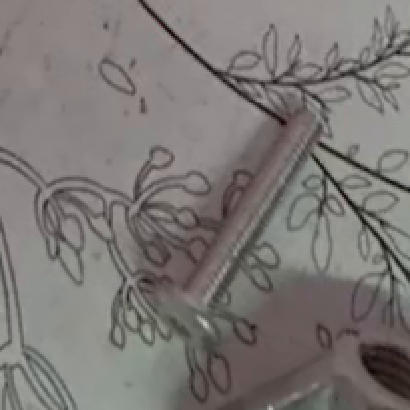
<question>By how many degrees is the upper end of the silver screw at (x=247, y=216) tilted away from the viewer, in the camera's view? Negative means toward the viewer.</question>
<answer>20</answer>
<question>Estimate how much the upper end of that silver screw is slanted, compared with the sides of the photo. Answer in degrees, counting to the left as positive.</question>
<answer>-31</answer>
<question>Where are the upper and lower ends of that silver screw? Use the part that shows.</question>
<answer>(x=313, y=107) and (x=178, y=330)</answer>
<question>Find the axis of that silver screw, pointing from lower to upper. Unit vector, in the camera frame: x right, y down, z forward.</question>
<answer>[0.56, -0.76, 0.32]</answer>
